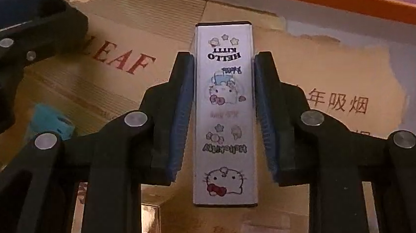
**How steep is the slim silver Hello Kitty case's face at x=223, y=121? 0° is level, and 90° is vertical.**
3 degrees

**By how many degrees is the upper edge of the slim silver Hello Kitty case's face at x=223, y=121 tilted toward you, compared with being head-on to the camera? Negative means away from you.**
-5

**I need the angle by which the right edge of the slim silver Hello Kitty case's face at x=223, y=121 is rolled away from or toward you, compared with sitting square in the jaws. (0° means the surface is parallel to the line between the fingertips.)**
toward me by 7 degrees

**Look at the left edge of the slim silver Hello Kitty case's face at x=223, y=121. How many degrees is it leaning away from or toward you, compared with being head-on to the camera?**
away from me by 8 degrees

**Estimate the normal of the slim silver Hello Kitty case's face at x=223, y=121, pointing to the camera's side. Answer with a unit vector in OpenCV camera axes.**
x=-0.18, y=-0.10, z=-0.98

